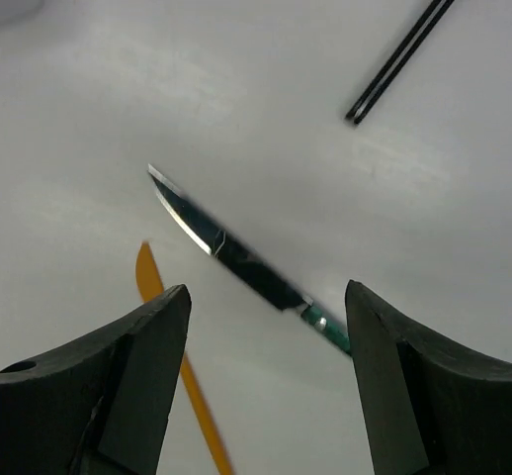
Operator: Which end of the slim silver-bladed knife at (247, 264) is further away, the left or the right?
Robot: Right
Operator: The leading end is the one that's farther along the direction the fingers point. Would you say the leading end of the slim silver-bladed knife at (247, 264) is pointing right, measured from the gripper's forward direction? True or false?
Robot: False
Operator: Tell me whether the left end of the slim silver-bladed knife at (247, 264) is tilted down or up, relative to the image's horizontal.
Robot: Up
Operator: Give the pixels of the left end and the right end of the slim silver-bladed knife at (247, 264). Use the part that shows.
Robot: (139, 177) and (353, 349)
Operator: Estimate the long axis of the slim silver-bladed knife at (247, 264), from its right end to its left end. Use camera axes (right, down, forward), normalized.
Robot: (-0.77, -0.63, -0.11)
